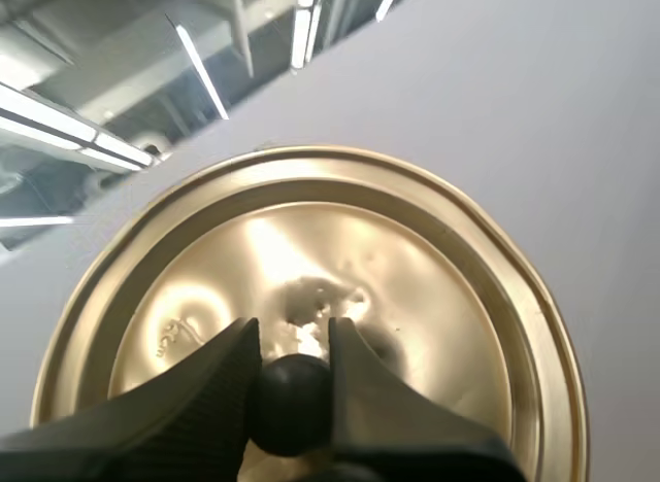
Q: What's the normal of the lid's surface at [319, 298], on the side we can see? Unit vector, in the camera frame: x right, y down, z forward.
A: x=-0.08, y=-0.22, z=-0.97
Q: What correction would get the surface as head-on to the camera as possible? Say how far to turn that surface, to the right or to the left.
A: turn it 6° to the right
